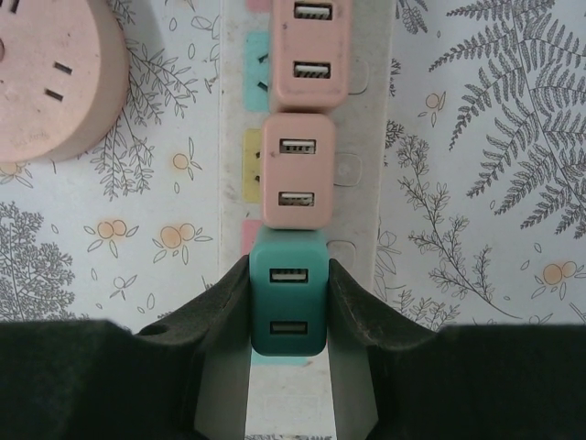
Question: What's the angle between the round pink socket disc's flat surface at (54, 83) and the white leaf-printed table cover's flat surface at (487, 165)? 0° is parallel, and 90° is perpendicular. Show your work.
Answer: Normal (right, down, forward): x=0.02, y=0.18, z=-0.98
Other normal: x=0.01, y=0.19, z=-0.98
Result: 0°

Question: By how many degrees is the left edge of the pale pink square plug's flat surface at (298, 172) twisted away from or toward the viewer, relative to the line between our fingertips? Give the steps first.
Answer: Normal (right, down, forward): x=-0.05, y=0.18, z=-0.98
Line between the fingertips: x=1.00, y=0.00, z=-0.01
Result: away from the viewer by 2°

